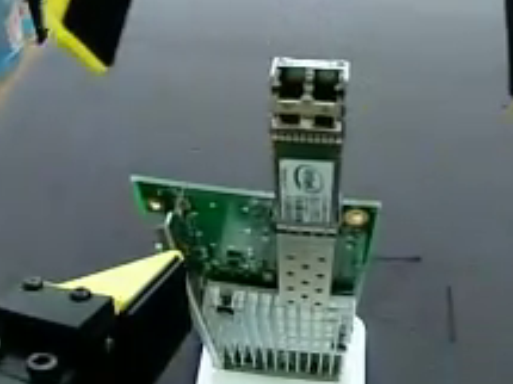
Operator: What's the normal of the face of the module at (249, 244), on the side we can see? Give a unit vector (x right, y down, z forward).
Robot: (-0.19, 0.71, -0.68)
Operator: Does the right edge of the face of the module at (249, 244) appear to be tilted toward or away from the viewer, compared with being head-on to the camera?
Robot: Toward
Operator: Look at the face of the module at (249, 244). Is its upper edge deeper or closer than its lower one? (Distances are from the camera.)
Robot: Closer
